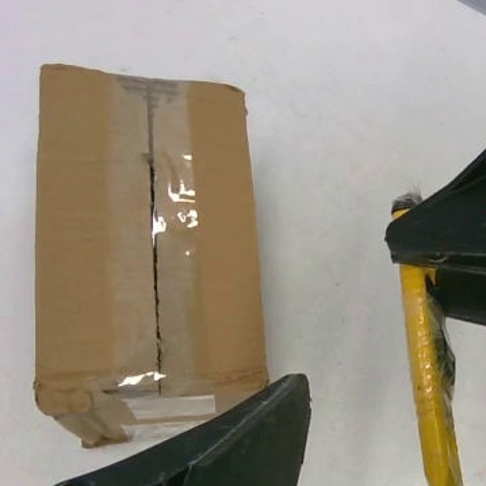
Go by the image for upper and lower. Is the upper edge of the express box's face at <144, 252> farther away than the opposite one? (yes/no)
Yes.

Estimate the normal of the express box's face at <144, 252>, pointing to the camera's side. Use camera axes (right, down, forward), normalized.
[0.05, -0.43, -0.90]

